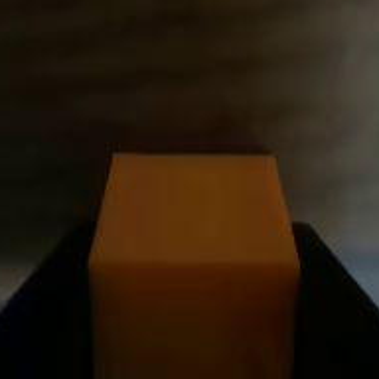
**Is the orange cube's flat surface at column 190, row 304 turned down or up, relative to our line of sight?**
Down

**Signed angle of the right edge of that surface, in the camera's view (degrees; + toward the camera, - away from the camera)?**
-2

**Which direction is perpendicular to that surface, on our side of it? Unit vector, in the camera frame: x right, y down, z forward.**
[0.02, 0.48, -0.88]

